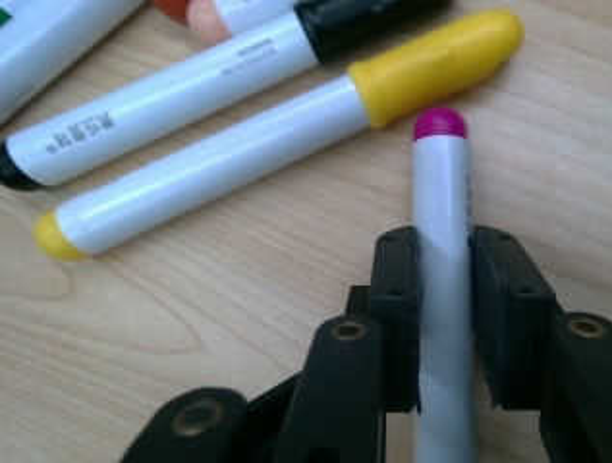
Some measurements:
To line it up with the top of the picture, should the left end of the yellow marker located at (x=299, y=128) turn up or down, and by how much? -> Turn it 25 degrees up
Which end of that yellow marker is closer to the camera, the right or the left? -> The right end
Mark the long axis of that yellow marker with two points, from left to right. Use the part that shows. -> (x=43, y=248) and (x=521, y=25)
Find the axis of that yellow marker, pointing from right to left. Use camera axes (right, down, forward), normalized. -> [-0.88, 0.43, 0.20]
